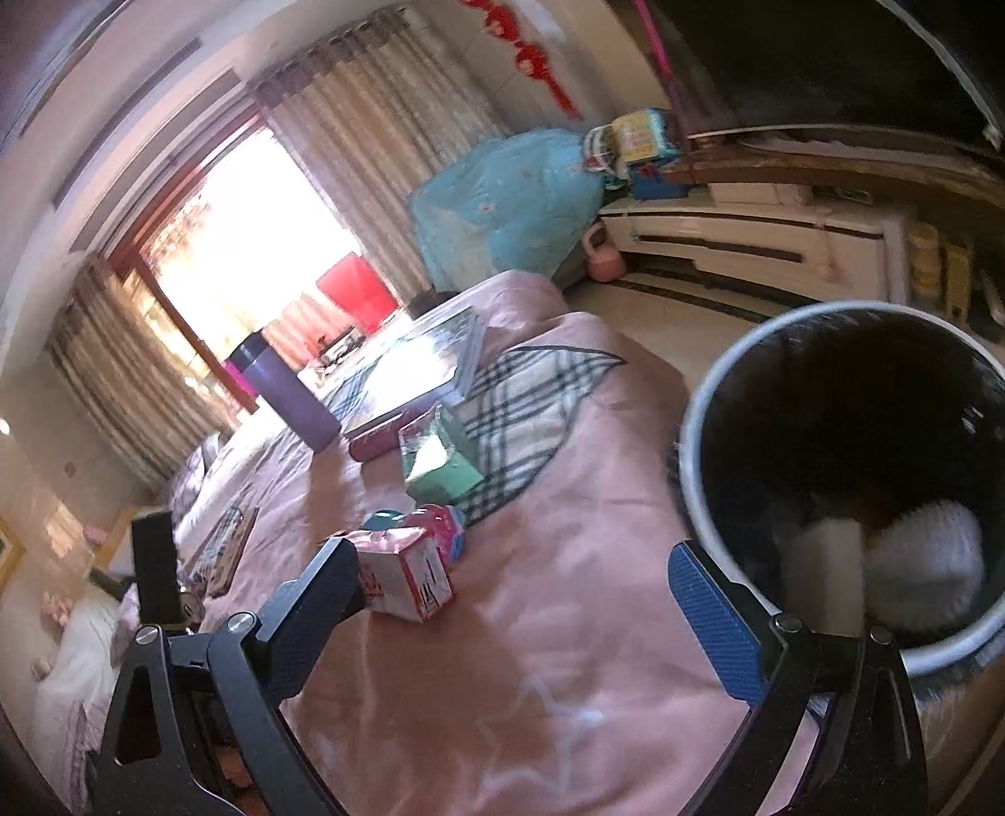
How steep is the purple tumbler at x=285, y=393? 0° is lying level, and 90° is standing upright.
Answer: 87°
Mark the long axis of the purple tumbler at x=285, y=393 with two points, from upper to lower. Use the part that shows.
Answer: x=242, y=342 and x=331, y=443
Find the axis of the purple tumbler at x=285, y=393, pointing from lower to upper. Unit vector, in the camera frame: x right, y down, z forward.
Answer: (-0.49, -0.72, -0.49)
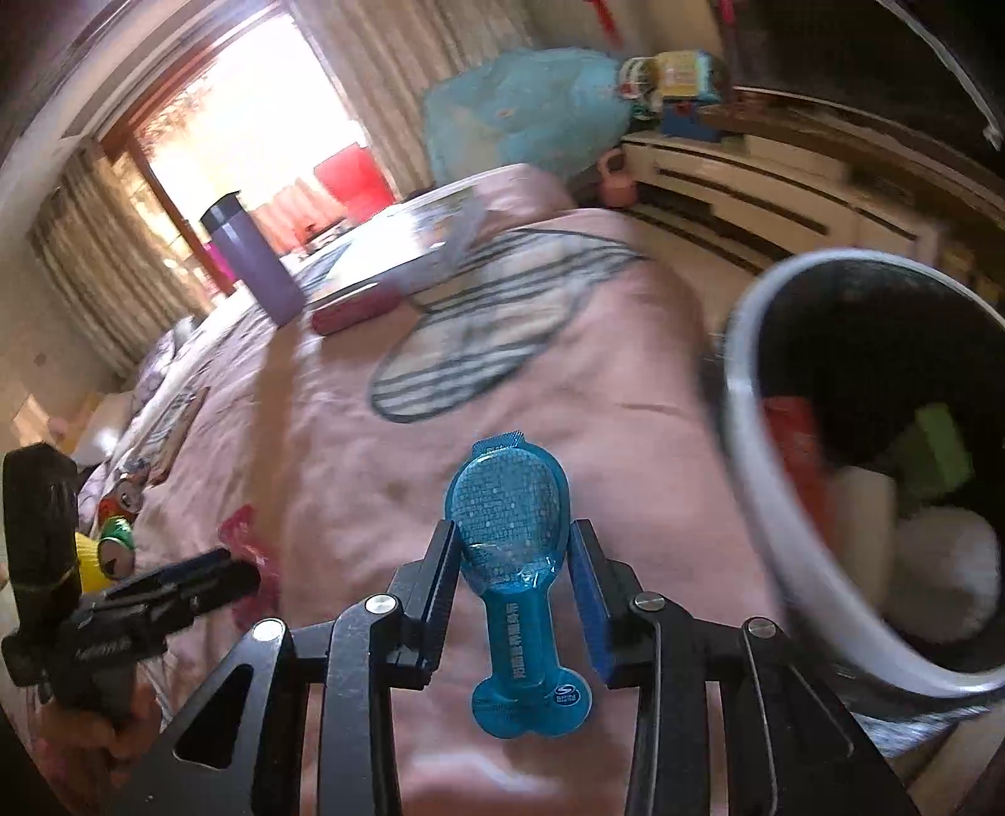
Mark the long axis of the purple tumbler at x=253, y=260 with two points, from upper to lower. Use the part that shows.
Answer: x=213, y=204 and x=295, y=317
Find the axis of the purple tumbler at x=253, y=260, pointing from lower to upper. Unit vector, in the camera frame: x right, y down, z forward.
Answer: (-0.36, -0.64, -0.68)
